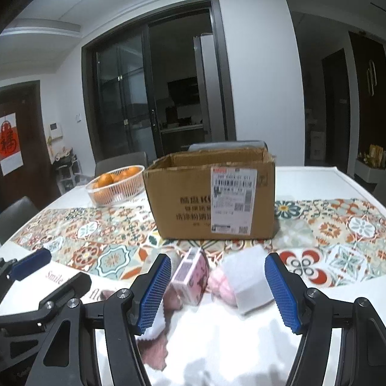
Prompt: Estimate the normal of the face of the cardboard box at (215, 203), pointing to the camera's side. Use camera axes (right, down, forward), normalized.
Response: (-0.24, 0.41, -0.88)

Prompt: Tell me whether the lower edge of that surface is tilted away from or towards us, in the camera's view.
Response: away

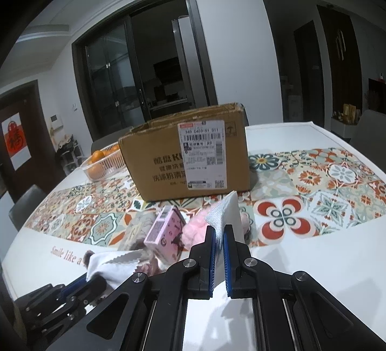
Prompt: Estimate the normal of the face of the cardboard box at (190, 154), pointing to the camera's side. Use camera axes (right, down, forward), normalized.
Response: (-0.16, 0.51, -0.84)

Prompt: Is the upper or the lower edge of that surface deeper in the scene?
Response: lower

